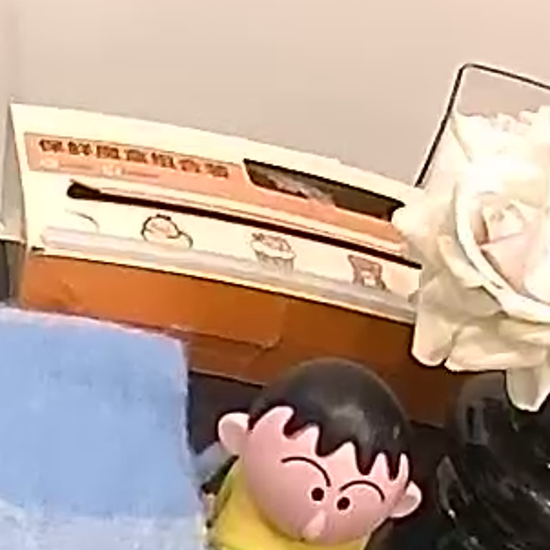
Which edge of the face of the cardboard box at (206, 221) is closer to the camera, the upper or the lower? lower
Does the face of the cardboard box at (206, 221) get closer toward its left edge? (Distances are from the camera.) yes
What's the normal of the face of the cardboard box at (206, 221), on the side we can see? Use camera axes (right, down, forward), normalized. x=0.31, y=-0.76, z=-0.57
